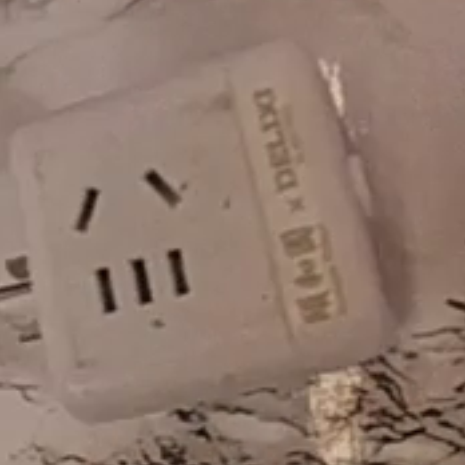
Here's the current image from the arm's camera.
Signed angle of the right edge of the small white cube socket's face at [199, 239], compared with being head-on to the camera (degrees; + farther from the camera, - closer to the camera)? -14
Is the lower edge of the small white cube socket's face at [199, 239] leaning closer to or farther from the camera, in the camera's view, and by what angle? Closer by 7°
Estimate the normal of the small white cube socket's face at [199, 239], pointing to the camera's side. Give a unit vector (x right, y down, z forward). x=-0.21, y=-0.12, z=-0.97
